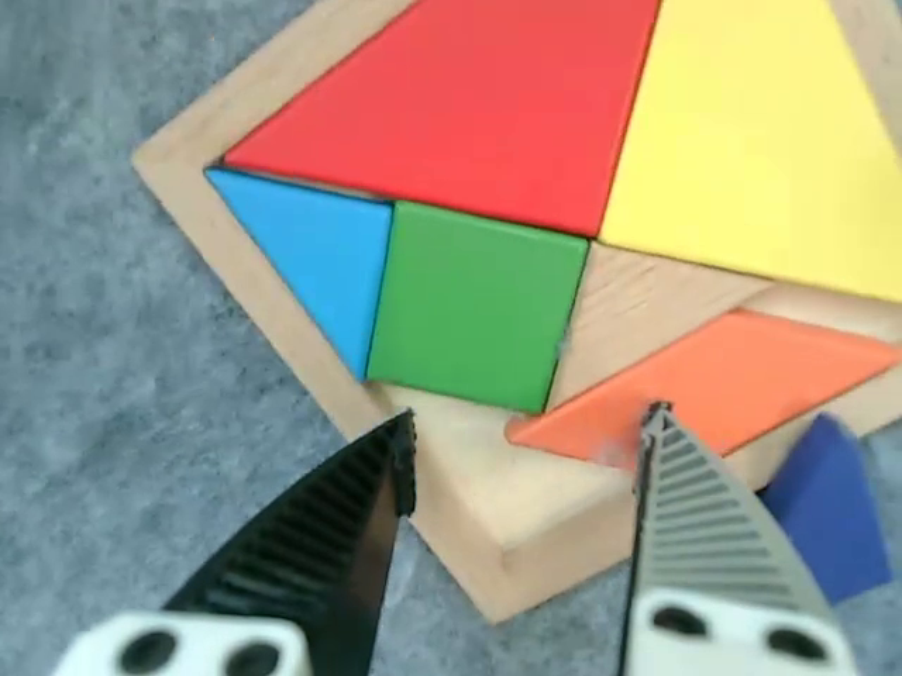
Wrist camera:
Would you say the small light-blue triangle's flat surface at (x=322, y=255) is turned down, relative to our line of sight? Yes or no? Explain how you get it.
Normal (right, down, forward): [-0.07, 0.30, -0.95]
Result: yes
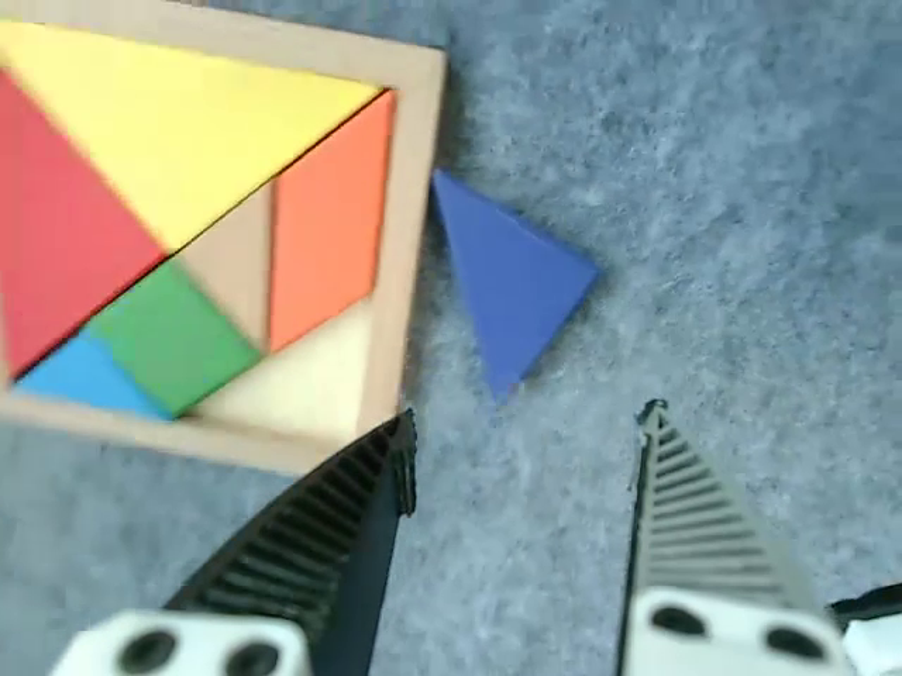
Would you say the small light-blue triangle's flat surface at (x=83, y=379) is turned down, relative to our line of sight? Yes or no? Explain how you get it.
Normal (right, down, forward): [-0.11, 0.40, -0.91]
Result: yes
